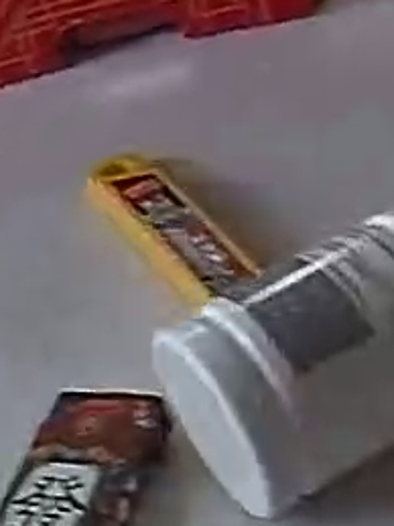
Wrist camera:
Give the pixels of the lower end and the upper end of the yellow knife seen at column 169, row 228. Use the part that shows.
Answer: column 234, row 297 and column 102, row 159
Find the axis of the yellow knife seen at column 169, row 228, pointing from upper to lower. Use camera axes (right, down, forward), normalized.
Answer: (0.41, 0.45, -0.80)
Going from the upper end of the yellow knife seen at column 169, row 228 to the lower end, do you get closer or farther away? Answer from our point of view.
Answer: closer
